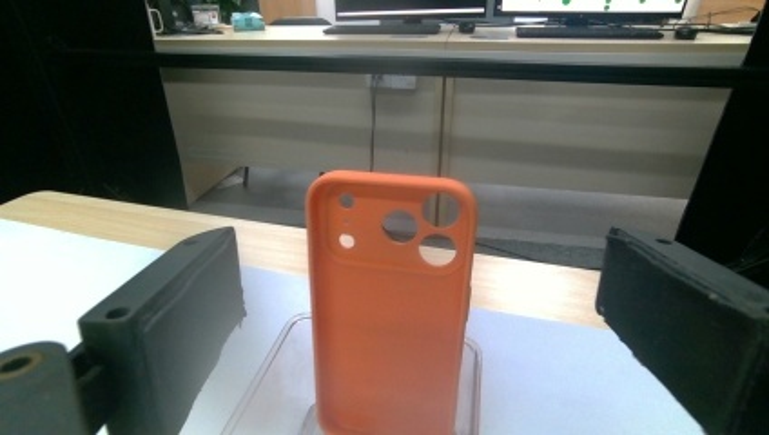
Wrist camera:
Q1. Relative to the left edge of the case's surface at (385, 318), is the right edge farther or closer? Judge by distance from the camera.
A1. closer

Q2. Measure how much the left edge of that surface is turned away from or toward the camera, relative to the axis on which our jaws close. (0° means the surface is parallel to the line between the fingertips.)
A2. away from the camera by 11 deg

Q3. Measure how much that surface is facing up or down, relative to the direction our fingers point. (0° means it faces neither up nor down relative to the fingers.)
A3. down by 1 deg

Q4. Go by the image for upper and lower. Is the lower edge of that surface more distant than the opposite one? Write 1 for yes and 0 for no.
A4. 1

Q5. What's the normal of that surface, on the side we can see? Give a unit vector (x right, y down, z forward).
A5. (-0.19, 0.30, -0.93)

